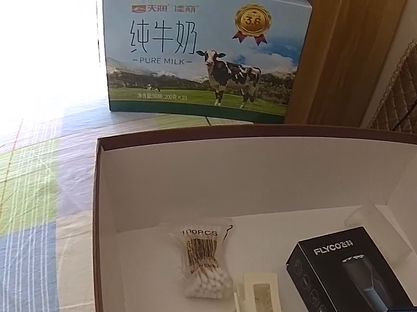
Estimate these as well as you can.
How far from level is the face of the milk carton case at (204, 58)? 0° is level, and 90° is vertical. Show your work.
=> Normal (right, down, forward): (-0.09, 0.57, -0.81)
Up: (0.07, -0.80, -0.60)
Result: 89 deg
